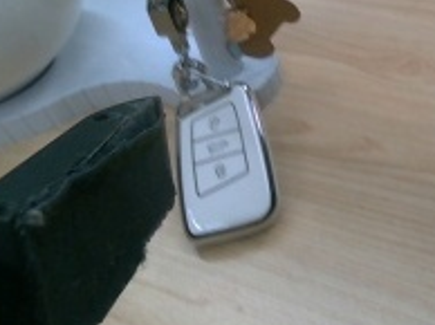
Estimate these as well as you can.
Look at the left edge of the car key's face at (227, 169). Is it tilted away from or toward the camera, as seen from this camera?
away from the camera
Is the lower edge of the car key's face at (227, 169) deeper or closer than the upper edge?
closer
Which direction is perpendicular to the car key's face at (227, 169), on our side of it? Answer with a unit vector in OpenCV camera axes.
x=-0.23, y=-0.27, z=-0.93
